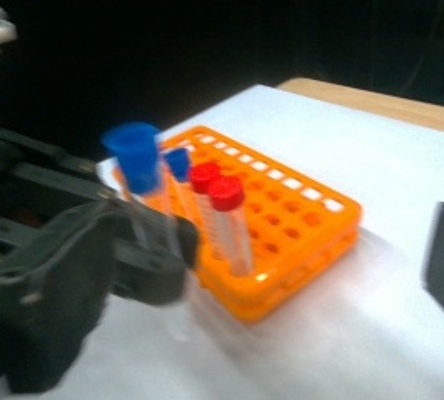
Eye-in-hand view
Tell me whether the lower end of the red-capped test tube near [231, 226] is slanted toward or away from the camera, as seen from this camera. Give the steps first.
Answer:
Ends: lower [242, 276]; upper [220, 177]
Axis, upper to lower (right, down, forward): [0.17, 0.72, 0.67]
Result: away
